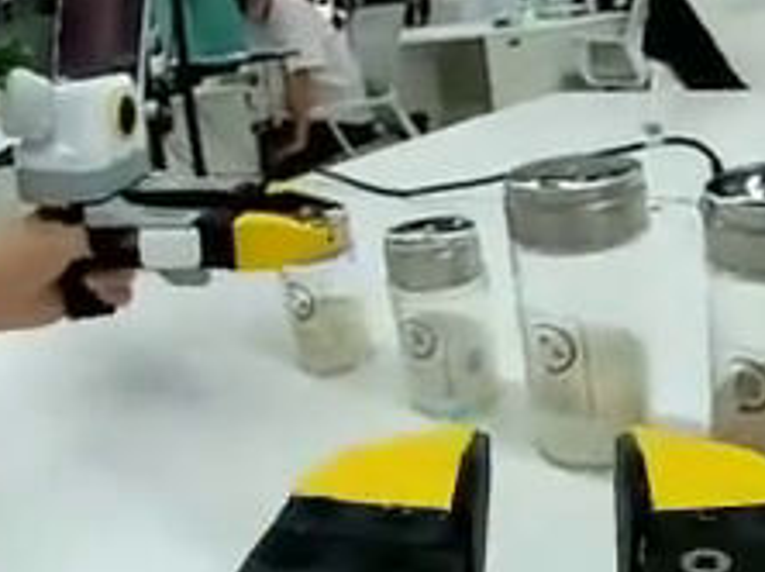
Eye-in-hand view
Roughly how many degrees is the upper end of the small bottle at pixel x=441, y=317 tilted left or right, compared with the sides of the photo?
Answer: Left by 8 deg
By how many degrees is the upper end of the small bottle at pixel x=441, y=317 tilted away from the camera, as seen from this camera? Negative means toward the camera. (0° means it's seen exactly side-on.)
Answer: -24
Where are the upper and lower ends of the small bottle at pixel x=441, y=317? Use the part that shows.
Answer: x=427, y=217 and x=457, y=418
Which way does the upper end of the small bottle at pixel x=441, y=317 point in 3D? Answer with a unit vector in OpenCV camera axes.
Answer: [-0.14, -0.93, -0.34]
